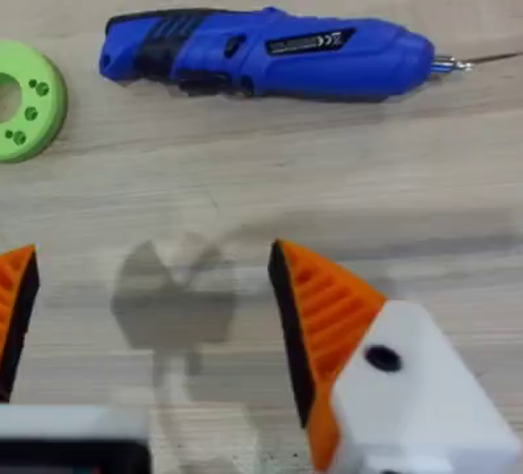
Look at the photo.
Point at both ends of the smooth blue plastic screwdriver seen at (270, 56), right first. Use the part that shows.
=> (469, 71) and (100, 43)
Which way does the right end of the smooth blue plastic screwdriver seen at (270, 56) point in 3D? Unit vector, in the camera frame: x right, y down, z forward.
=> (0.99, 0.15, 0.04)
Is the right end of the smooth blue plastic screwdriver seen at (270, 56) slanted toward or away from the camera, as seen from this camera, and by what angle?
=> 0°.
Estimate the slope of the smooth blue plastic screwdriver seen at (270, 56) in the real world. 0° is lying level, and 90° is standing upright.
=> 1°.
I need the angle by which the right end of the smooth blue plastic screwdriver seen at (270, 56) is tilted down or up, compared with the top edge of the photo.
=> Down by 4°.
